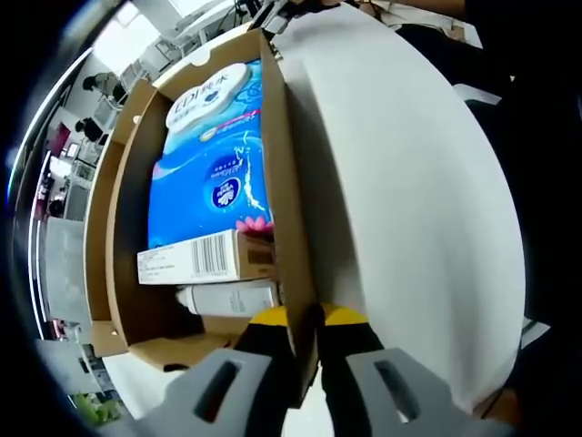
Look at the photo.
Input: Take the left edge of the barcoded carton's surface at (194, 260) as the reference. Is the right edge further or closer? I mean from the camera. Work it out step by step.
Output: Normal (right, down, forward): [-0.29, -0.20, -0.93]
Result: closer
